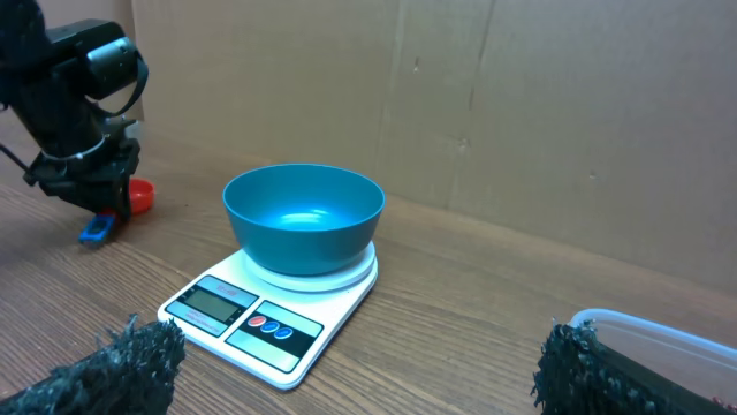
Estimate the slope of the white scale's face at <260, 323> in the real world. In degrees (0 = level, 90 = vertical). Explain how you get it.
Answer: Normal (right, down, forward): (0.06, -0.86, -0.51)
Up: (0.10, -0.90, -0.42)
Result: 6 degrees
